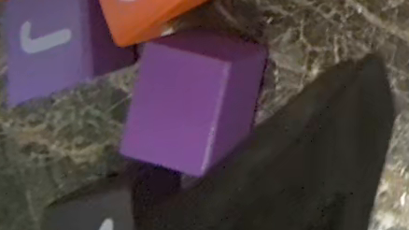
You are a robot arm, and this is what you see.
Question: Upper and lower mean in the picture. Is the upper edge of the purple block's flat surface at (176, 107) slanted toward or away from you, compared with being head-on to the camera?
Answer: Toward me

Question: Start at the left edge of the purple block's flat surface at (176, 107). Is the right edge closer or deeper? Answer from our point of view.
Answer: Closer

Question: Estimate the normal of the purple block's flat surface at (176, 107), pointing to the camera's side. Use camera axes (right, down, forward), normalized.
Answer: x=-0.67, y=0.23, z=-0.71

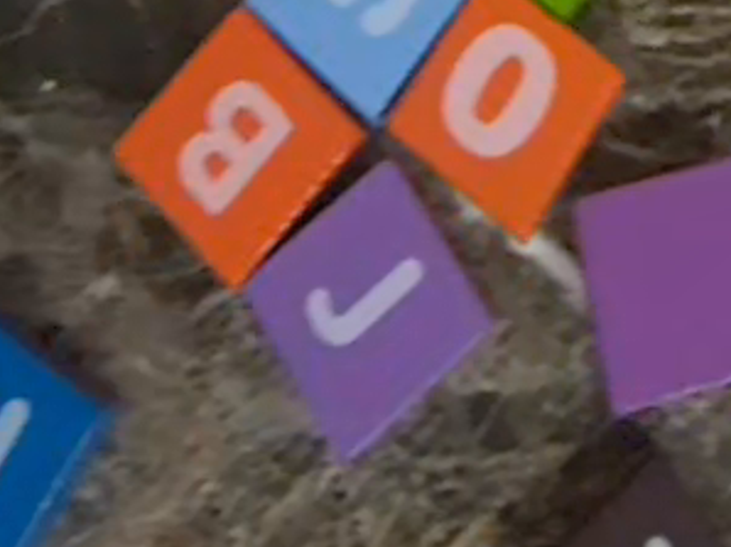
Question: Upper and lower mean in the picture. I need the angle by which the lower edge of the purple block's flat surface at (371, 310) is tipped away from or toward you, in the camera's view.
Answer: 2 degrees toward me

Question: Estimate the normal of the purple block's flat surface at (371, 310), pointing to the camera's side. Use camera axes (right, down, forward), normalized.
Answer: x=-0.09, y=-0.05, z=-0.99

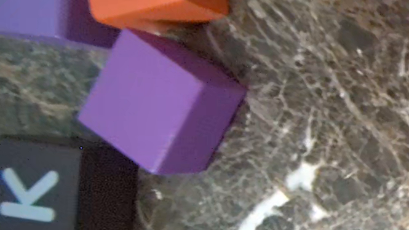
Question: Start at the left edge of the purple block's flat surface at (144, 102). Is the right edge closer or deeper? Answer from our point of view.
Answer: Closer

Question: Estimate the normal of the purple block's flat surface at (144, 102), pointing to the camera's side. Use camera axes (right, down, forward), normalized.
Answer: x=-0.72, y=-0.06, z=-0.69

